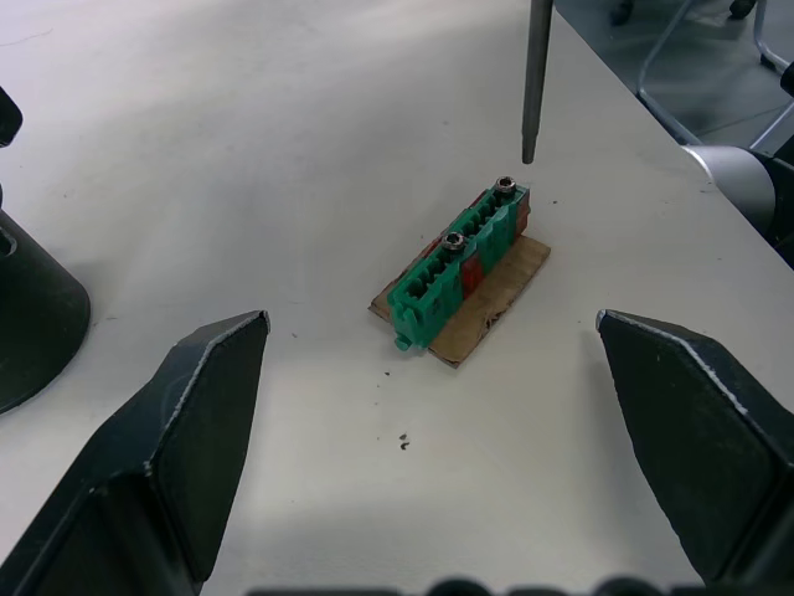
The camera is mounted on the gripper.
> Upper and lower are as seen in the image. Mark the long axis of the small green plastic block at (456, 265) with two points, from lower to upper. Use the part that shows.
(389, 340) and (525, 187)
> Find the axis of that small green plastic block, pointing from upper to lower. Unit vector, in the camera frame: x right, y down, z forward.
[-0.62, 0.66, -0.42]
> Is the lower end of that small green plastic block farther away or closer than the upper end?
Closer.
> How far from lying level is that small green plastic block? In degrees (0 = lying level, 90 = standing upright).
3 degrees.
